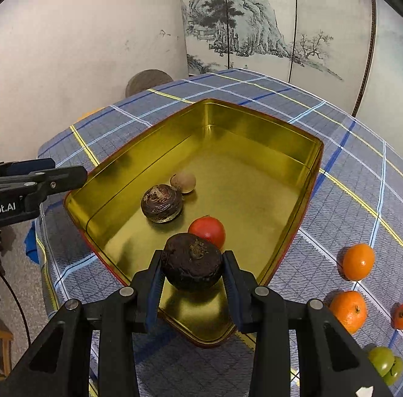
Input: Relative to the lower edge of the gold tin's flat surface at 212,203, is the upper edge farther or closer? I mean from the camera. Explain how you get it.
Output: Normal (right, down, forward): [-0.03, -0.60, -0.80]
Result: farther
